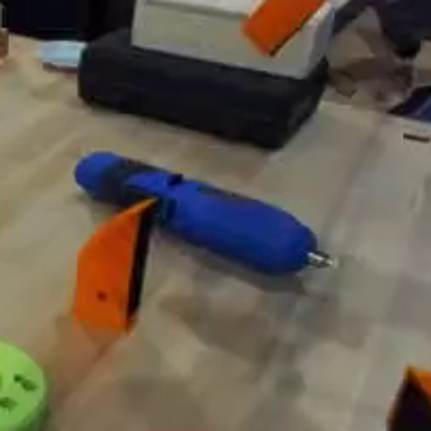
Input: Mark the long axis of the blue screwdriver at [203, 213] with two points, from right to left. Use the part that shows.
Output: [333, 268] and [79, 160]
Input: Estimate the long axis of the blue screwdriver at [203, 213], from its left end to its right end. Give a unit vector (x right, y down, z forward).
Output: [0.82, 0.36, -0.43]
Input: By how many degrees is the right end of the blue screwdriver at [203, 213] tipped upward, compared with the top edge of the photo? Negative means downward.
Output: -23
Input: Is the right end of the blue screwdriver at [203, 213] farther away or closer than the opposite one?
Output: Closer.
